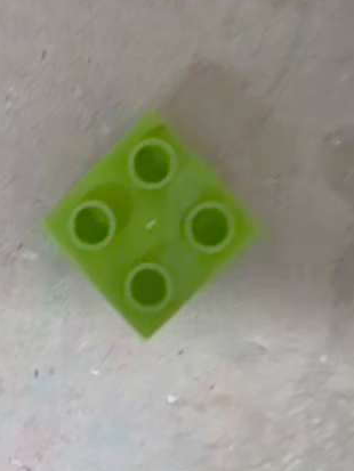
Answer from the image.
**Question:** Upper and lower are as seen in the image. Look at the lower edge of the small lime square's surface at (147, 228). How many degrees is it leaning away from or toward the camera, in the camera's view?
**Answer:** 3° away

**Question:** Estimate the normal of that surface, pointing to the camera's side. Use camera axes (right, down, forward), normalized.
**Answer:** (0.10, 0.06, -0.99)

